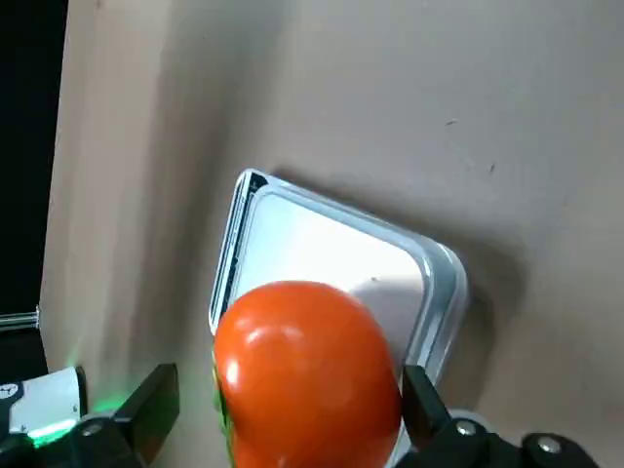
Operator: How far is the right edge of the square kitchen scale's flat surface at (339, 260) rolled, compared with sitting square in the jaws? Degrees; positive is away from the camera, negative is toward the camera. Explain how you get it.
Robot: Normal (right, down, forward): x=-0.73, y=-0.06, z=-0.68
Line between the fingertips: x=1.00, y=-0.01, z=-0.01
Result: -47
